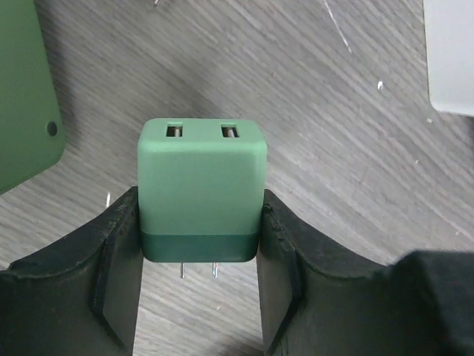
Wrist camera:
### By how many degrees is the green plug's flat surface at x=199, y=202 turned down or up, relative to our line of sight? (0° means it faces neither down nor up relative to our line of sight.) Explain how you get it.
Normal (right, down, forward): x=0.10, y=0.37, z=-0.92
Result: down by 26 degrees

